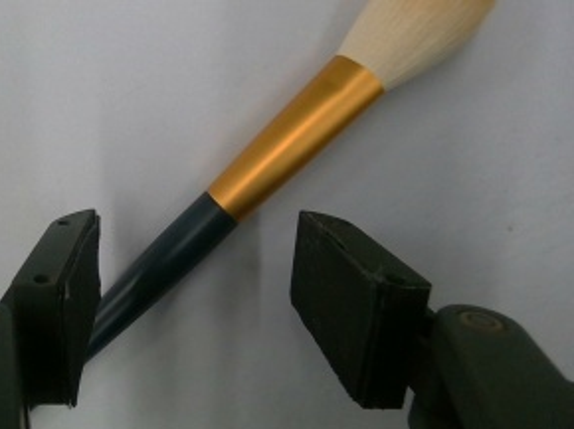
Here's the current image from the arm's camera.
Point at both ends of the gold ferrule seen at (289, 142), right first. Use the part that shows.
(366, 67) and (222, 207)
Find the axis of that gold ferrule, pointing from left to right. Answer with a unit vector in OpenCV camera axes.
x=0.72, y=-0.70, z=0.05
